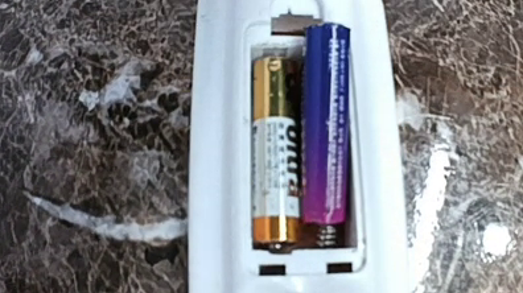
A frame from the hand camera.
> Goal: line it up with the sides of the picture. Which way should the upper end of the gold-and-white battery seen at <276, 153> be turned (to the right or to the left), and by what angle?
Turn it right by 1°.
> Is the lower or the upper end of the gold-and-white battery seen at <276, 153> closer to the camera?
Lower.
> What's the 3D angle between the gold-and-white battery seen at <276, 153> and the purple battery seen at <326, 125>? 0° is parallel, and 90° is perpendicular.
8°.
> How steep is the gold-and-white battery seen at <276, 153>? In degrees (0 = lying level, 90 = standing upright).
1°.
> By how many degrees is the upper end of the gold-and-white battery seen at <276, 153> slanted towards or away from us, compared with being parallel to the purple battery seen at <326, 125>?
Away by 8°.
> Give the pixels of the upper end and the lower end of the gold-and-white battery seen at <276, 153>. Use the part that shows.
<274, 57> and <278, 248>
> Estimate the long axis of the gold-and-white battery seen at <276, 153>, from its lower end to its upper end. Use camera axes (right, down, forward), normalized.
x=-0.01, y=-0.96, z=0.28
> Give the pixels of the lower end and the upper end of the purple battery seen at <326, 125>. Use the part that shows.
<325, 226> and <325, 24>
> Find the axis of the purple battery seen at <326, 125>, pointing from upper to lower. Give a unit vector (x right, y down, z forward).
x=-0.02, y=0.99, z=-0.15
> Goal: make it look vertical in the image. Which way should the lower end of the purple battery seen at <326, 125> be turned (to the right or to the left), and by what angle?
0°.
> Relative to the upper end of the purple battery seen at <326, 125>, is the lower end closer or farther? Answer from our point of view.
Closer.
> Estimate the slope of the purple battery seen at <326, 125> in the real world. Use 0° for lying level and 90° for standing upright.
9°.
